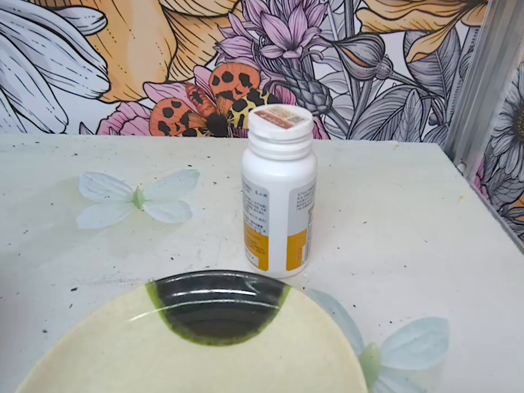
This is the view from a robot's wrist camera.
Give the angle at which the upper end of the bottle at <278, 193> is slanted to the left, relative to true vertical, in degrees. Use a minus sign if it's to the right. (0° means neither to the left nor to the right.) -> 2
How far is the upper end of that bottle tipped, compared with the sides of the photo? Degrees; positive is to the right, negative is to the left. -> 0
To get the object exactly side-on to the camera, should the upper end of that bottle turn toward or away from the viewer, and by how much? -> turn it 29° away from the viewer
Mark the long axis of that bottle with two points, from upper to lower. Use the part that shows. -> <278, 104> and <279, 277>
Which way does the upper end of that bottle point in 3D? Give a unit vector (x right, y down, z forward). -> [-0.02, -0.89, -0.46]
